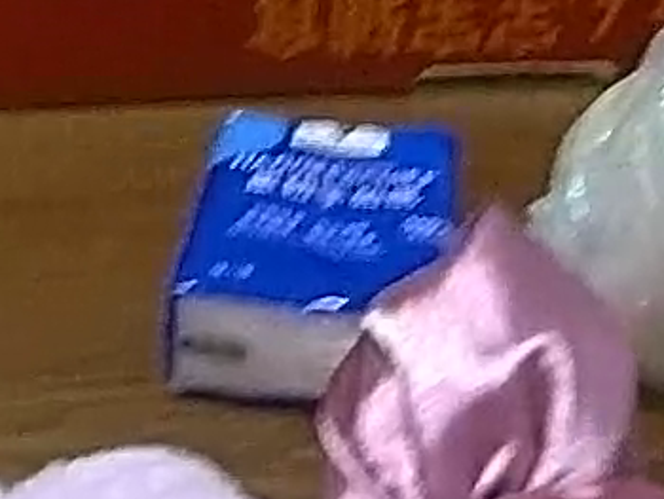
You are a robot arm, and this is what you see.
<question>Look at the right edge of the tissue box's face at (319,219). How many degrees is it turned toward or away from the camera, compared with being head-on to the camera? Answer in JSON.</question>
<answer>{"direction": "away", "degrees": 5}</answer>
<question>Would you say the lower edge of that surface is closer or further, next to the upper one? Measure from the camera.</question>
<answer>closer</answer>
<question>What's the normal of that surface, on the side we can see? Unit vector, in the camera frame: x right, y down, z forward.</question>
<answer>x=0.05, y=-0.84, z=-0.54</answer>
